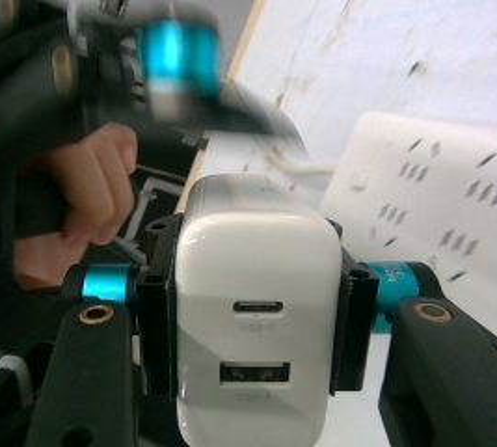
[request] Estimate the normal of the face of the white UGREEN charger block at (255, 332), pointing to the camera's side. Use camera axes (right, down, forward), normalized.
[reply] [0.13, 0.21, -0.97]
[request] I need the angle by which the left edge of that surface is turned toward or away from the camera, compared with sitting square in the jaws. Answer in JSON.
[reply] {"direction": "none", "degrees": 0}
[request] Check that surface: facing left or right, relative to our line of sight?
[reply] Right.
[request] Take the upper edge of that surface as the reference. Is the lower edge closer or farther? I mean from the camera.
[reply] Farther.
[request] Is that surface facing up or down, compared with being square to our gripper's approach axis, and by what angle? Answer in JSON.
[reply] {"direction": "up", "degrees": 5}
